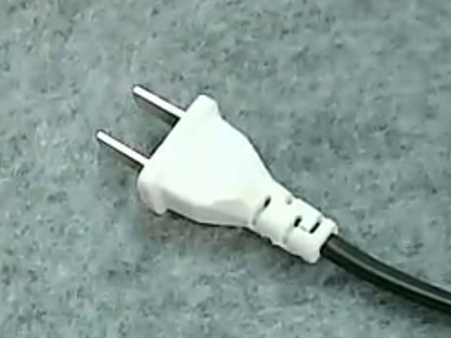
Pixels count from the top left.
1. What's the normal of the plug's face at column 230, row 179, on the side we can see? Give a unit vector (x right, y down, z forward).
(-0.01, -0.36, -0.93)
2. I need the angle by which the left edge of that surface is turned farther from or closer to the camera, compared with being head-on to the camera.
0°
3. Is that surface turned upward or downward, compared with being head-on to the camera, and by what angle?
up by 21°
